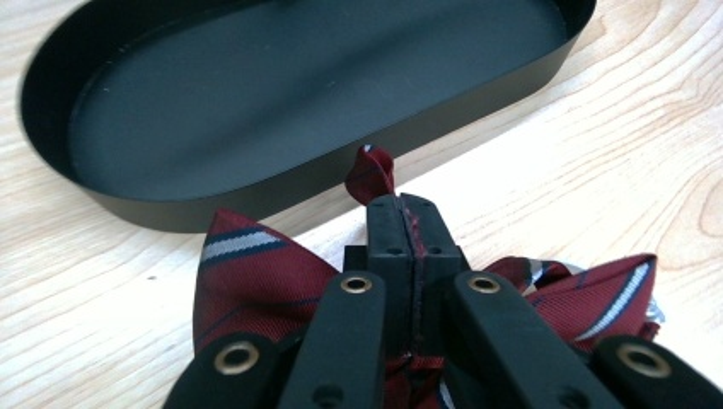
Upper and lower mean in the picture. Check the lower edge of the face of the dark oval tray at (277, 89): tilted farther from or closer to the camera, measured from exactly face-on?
closer

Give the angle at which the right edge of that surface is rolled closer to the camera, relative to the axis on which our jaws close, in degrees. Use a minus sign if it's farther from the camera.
0

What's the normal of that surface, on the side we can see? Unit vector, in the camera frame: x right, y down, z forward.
x=0.01, y=-0.46, z=-0.89

